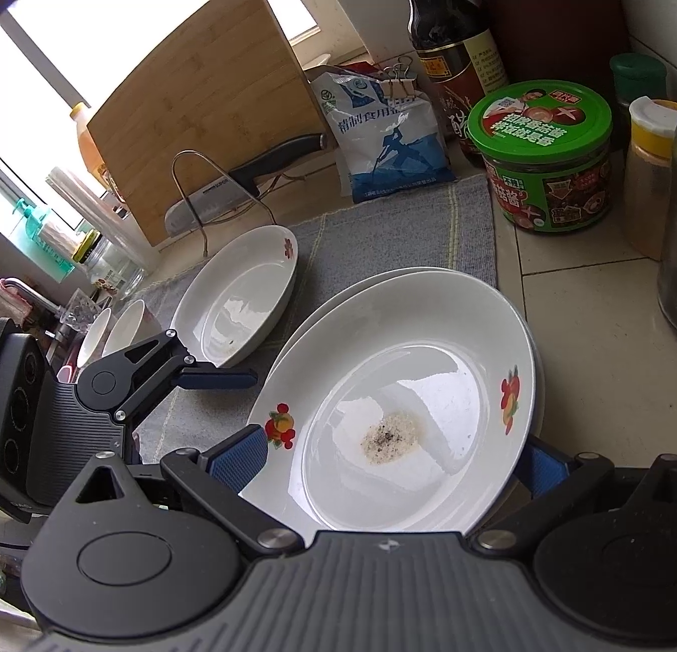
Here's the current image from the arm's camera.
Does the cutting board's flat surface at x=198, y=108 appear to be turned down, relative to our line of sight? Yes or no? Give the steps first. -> Normal (right, down, forward): x=-0.28, y=0.63, z=-0.73
Result: Yes
